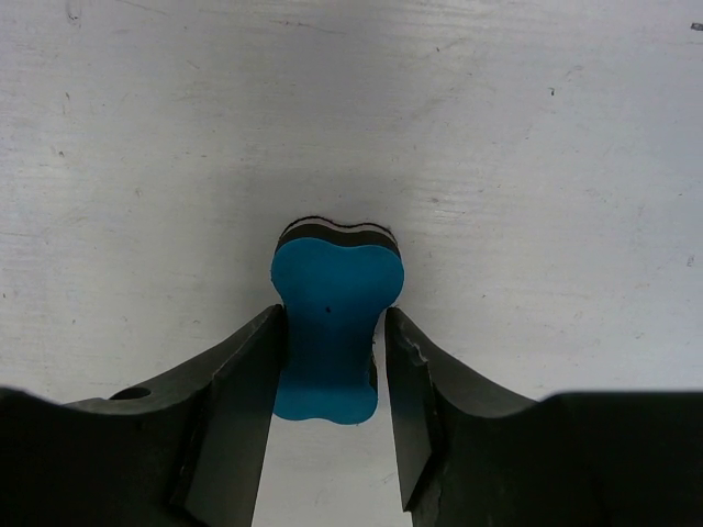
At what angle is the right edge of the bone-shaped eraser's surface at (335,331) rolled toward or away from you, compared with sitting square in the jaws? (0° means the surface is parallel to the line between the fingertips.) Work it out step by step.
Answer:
Normal (right, down, forward): x=0.02, y=0.46, z=-0.89
Line between the fingertips: x=1.00, y=0.01, z=0.00
Result: Away from me by 1 deg
